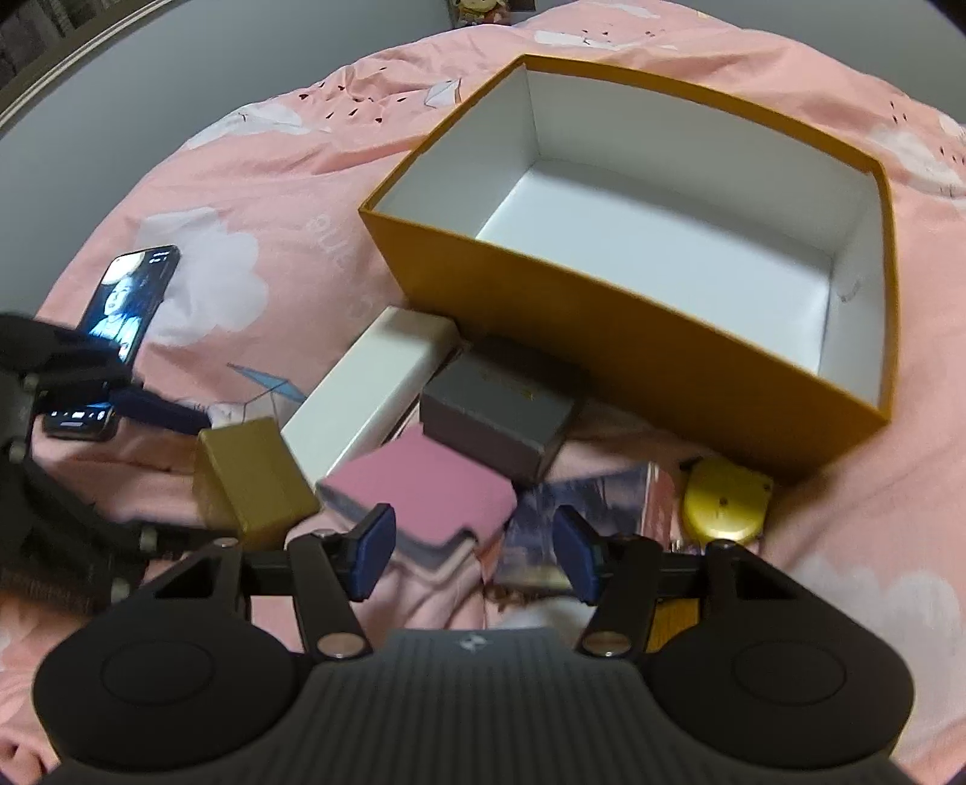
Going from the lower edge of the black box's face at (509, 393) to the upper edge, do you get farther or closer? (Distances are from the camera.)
Farther.
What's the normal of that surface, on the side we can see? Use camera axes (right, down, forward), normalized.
x=0.06, y=-0.70, z=-0.71
